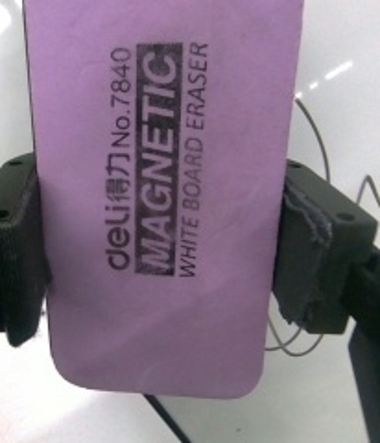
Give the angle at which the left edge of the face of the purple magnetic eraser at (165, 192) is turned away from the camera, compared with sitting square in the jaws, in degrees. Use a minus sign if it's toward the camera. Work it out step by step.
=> Normal (right, down, forward): [0.04, 0.31, -0.95]
Line between the fingertips: [0.99, 0.00, 0.16]
Result: 6
